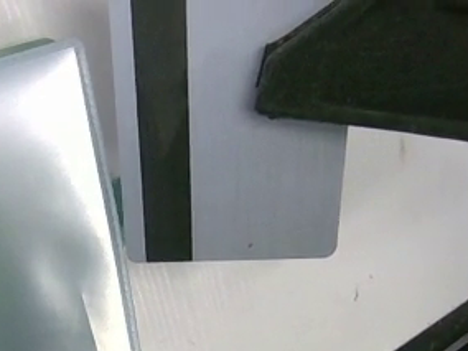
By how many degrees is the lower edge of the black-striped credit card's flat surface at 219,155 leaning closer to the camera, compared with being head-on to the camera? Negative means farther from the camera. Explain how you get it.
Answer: Normal (right, down, forward): [-0.02, 0.24, -0.97]
Result: -12
